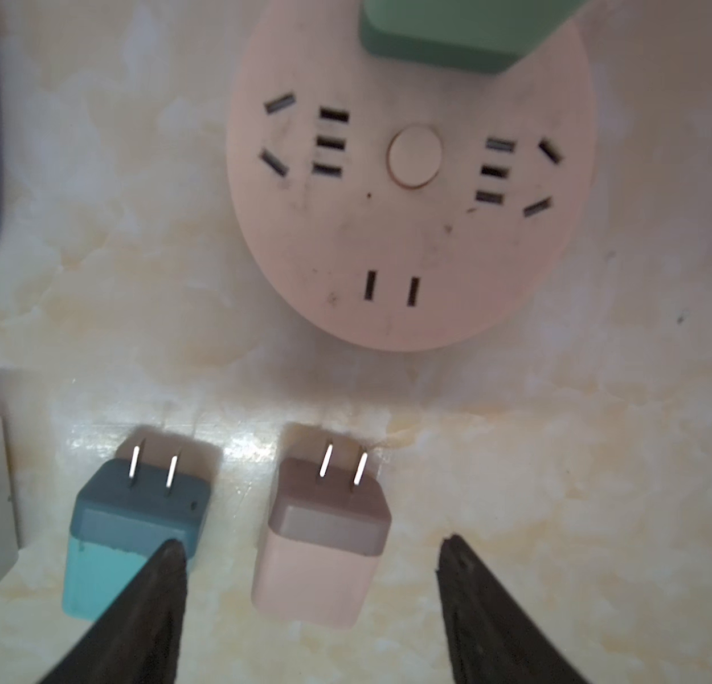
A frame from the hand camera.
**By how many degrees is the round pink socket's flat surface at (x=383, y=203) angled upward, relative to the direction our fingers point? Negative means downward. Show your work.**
Normal (right, down, forward): (0.16, 0.22, -0.96)
Fingers: (-0.11, -0.45, 0.89)
Result: 14

